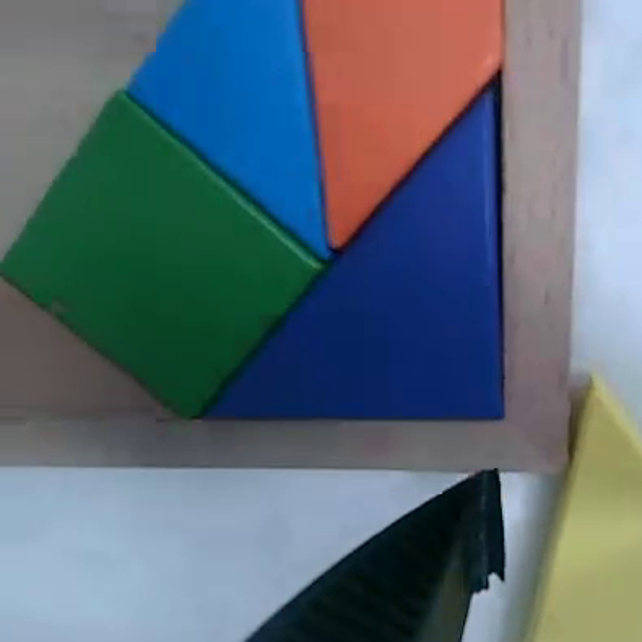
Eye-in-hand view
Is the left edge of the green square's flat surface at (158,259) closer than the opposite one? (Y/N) N
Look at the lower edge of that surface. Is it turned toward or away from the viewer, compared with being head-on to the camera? Away.
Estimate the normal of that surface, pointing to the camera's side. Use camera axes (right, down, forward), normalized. x=-0.34, y=0.29, z=-0.90
